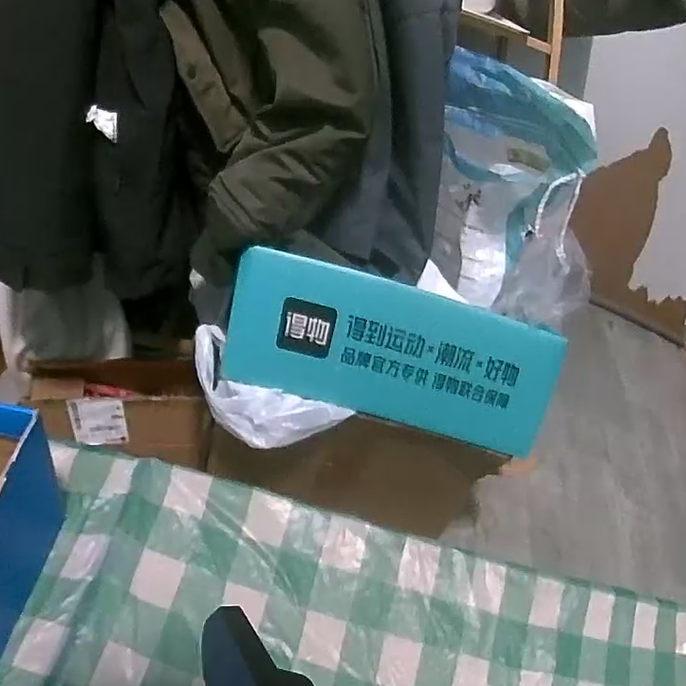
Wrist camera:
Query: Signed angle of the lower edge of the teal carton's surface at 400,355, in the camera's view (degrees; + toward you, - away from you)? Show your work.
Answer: Normal (right, down, forward): [0.07, 0.33, -0.94]
Result: -20
